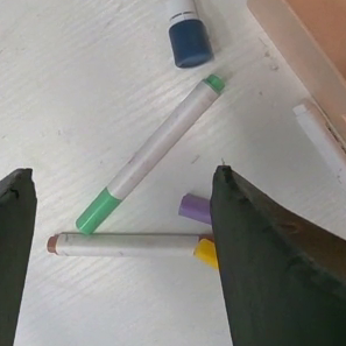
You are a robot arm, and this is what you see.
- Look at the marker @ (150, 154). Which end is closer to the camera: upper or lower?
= Upper.
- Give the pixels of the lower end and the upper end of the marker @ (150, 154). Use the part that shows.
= (81, 231) and (219, 77)
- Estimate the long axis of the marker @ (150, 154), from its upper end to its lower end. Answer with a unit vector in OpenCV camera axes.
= x=-0.67, y=0.73, z=0.16
